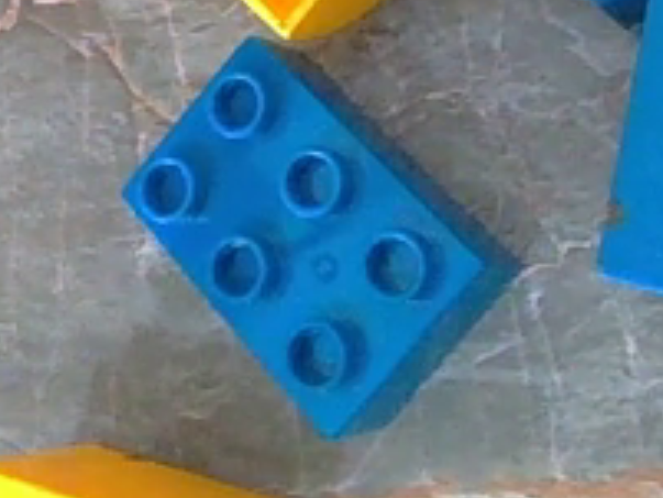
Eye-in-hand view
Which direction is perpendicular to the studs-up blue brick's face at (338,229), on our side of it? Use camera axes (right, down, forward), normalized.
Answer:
[-0.38, -0.03, -0.92]
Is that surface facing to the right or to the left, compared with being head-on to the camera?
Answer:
Left
